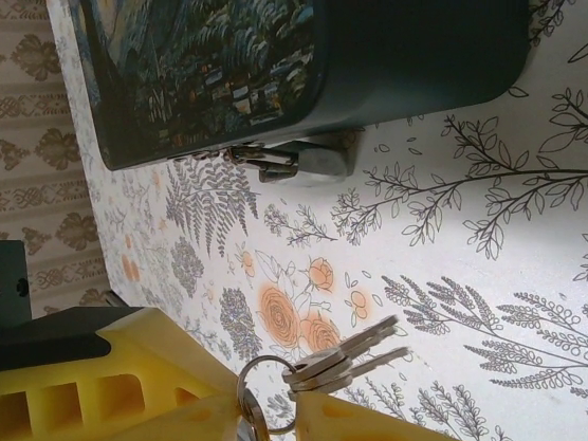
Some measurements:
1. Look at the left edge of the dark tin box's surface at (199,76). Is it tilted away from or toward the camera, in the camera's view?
Away from the camera
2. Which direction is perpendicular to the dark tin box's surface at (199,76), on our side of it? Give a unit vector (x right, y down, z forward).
(-0.78, 0.19, -0.60)
